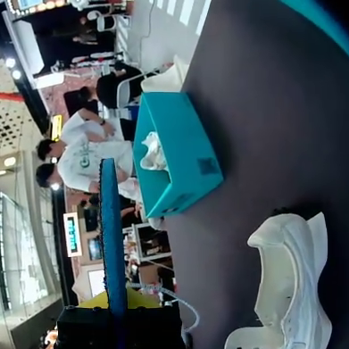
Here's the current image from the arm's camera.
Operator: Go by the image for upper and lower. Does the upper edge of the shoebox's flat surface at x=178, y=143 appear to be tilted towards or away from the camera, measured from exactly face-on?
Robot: away
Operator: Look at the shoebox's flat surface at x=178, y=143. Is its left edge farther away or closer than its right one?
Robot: closer
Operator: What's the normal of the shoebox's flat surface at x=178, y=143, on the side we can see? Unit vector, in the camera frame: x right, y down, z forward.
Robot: [0.29, -0.42, -0.86]
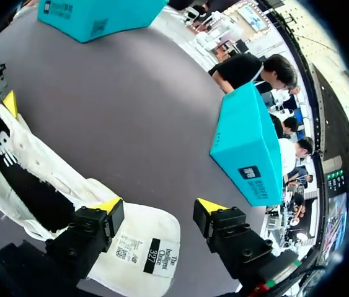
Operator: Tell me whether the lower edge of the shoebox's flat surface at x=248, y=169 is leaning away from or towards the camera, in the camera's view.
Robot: away
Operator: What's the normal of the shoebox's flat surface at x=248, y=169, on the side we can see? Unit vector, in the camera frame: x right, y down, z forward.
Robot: [-0.39, 0.73, -0.56]
